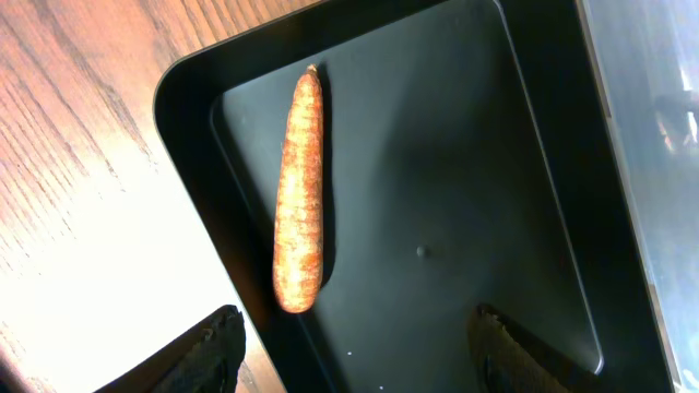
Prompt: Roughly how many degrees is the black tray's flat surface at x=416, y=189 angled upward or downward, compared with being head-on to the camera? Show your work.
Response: Normal (right, down, forward): x=0.02, y=0.17, z=-0.99
Result: 9 degrees downward

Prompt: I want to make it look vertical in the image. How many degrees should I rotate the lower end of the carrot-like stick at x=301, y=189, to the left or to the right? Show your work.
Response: Ends: lower x=295, y=312; upper x=307, y=64
Result: turn it 3 degrees to the right

